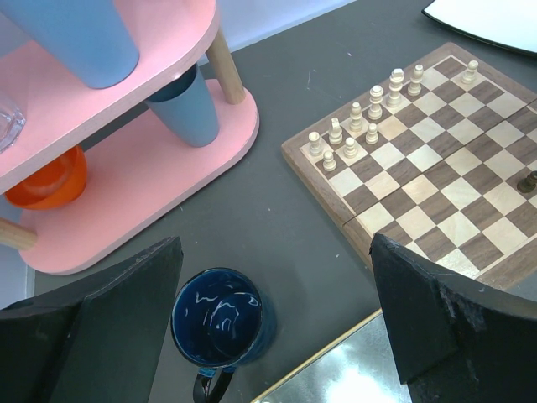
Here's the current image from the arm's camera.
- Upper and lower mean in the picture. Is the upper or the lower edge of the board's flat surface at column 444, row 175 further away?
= upper
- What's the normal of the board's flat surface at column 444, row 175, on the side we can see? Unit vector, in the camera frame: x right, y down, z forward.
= (-0.22, -0.44, -0.87)
